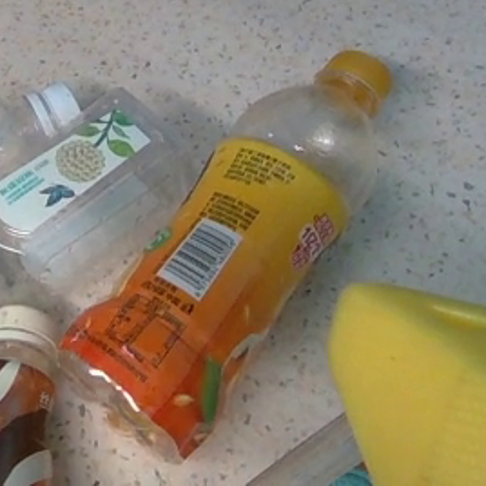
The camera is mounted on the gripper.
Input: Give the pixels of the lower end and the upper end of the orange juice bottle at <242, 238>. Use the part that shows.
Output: <113, 415> and <373, 57>
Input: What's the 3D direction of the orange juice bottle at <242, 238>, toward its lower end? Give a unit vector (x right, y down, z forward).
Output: x=-0.54, y=0.75, z=-0.39
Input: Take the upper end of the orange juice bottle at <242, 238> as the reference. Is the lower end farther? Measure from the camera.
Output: no
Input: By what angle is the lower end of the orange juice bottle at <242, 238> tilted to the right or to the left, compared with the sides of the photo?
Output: 36 degrees left
